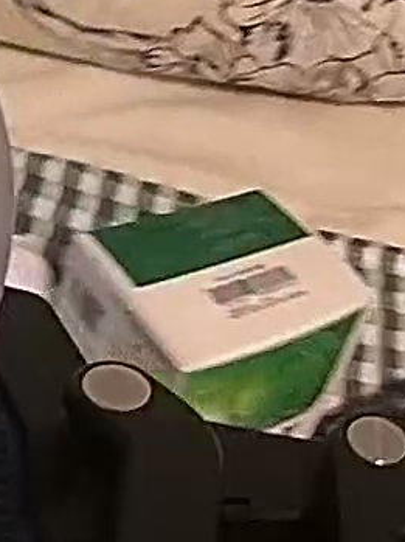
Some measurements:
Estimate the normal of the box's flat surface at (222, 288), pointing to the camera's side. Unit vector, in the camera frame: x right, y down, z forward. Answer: [0.25, -0.76, -0.60]
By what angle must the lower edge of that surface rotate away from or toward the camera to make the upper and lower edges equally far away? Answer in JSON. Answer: {"turn": "away", "degrees": 51}
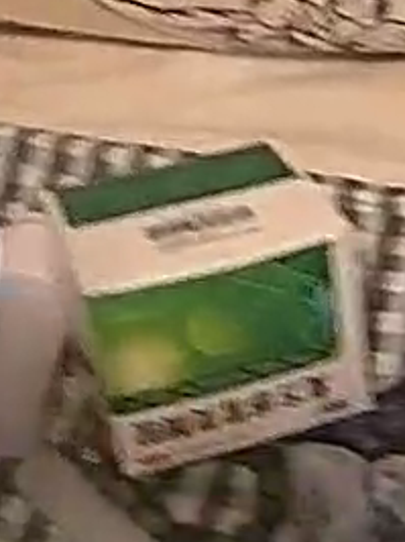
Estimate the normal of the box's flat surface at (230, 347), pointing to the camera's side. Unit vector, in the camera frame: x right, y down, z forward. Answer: [0.29, 0.49, -0.83]
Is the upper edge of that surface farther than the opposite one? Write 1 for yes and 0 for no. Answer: 0
